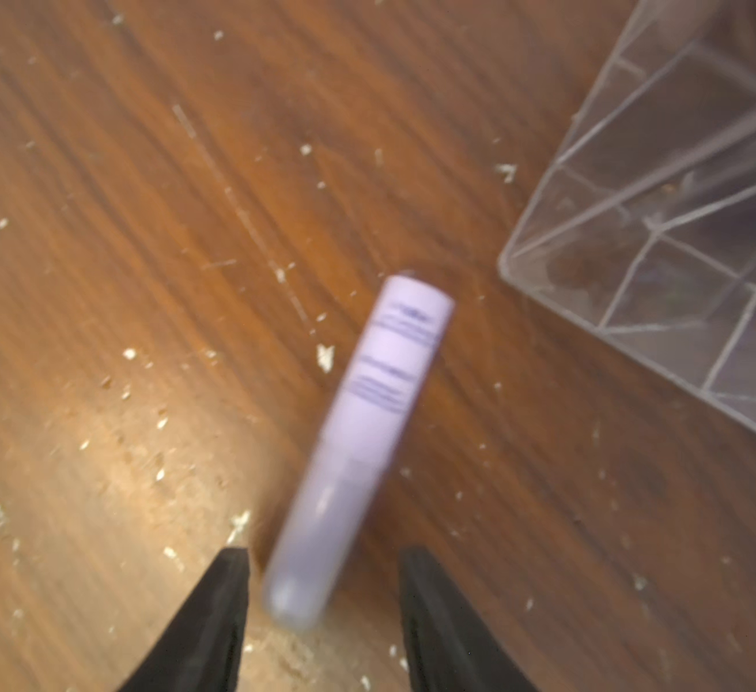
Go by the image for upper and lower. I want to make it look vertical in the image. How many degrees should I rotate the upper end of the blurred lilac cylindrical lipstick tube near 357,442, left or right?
turn it 23° left
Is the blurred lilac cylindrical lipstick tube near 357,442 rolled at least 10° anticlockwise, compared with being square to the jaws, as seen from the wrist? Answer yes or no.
no
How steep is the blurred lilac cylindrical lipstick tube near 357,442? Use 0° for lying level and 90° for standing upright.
2°
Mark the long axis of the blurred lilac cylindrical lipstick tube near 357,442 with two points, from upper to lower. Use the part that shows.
424,281 and 282,623
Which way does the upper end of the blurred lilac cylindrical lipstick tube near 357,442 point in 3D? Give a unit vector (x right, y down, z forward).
[0.40, -0.91, 0.06]
